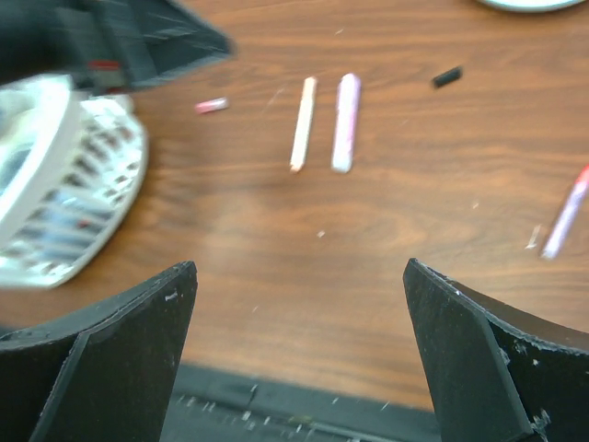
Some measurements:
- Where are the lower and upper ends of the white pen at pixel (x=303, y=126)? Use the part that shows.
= (x=296, y=172) and (x=311, y=76)
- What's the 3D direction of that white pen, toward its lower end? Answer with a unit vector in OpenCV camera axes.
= x=-0.15, y=0.96, z=-0.22
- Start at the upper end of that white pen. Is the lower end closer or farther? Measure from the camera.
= closer
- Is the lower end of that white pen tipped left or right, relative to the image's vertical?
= left
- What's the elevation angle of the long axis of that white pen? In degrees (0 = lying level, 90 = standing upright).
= 1 degree
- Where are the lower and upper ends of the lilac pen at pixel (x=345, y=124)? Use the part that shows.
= (x=340, y=172) and (x=351, y=73)
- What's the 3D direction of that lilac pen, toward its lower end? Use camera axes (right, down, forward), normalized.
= x=-0.13, y=0.97, z=-0.23
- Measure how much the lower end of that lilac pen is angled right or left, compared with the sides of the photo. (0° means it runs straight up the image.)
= left by 6 degrees
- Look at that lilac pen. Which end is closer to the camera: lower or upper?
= lower
